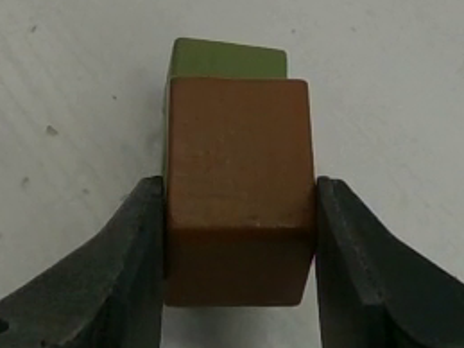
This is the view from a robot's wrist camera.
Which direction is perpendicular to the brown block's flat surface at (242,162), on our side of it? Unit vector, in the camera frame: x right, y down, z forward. [0.13, -0.46, -0.88]
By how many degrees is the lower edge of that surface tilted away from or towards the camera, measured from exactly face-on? 29° towards
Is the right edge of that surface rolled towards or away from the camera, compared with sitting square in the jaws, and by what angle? 9° away
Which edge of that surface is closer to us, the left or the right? left
